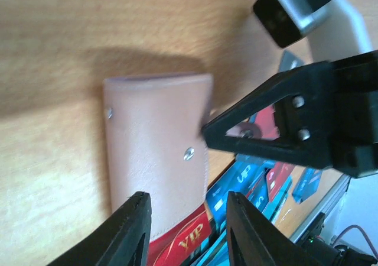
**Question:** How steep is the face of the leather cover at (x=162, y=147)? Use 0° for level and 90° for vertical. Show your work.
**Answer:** Normal (right, down, forward): x=0.66, y=0.33, z=-0.68
Up: x=0.66, y=0.31, z=-0.69
Result: 1 degree

